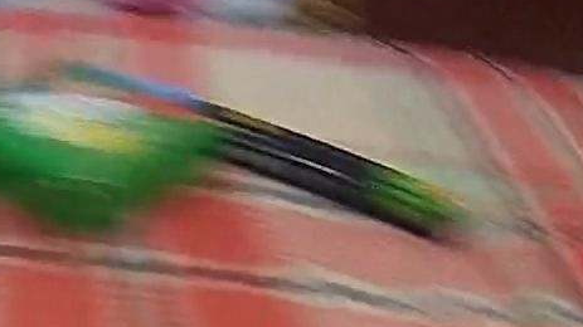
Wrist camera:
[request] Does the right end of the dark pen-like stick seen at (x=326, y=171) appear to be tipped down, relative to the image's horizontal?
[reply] Yep.
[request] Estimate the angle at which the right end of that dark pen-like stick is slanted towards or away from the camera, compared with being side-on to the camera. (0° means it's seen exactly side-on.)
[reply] 2° towards.
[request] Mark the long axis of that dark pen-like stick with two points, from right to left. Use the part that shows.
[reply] (x=455, y=224) and (x=193, y=123)
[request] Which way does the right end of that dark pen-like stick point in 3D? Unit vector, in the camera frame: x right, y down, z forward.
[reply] x=0.94, y=0.33, z=-0.08
